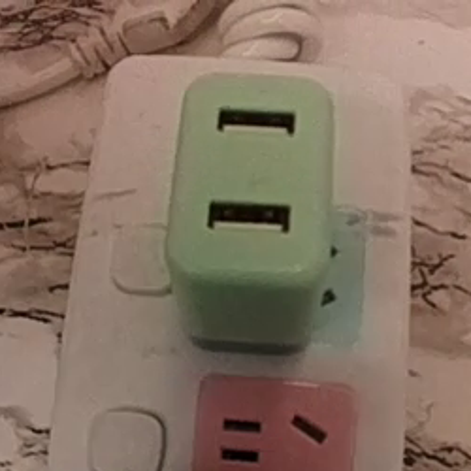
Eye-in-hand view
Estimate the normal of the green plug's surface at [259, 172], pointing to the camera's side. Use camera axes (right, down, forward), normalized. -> (-0.02, -0.41, -0.91)
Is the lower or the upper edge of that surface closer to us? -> lower
